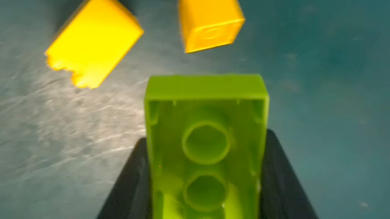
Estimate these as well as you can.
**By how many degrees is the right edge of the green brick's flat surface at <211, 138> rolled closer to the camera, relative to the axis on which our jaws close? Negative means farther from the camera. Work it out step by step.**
Normal (right, down, forward): (-0.04, 0.57, -0.82)
Line between the fingertips: (1.00, 0.00, -0.02)
Result: 1

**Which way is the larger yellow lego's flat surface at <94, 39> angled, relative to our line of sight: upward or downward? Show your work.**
Normal (right, down, forward): (0.34, 0.43, -0.83)
Result: downward

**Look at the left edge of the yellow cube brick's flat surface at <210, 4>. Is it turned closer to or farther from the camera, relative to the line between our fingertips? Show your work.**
Normal (right, down, forward): (0.21, -0.16, -0.96)
Line between the fingertips: (1.00, 0.00, -0.02)
Result: closer to the camera

